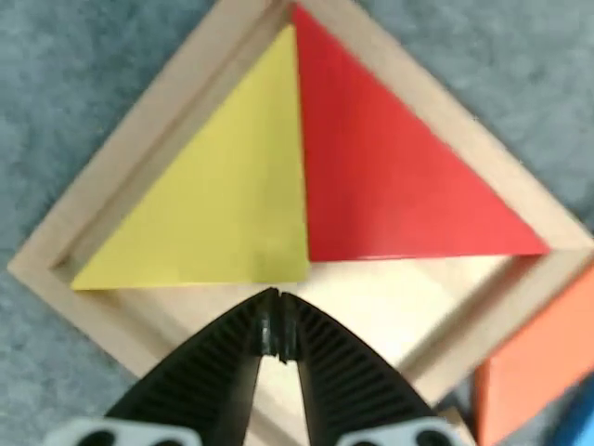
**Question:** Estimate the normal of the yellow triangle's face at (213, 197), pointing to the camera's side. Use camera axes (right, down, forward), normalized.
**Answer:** [-0.04, 0.18, -0.98]

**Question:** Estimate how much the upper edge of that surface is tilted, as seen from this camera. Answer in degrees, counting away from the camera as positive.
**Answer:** -7

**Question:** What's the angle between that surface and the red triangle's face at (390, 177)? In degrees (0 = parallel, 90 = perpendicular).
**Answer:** 1 degree

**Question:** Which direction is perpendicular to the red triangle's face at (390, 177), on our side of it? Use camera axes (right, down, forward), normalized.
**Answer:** [-0.02, 0.17, -0.99]

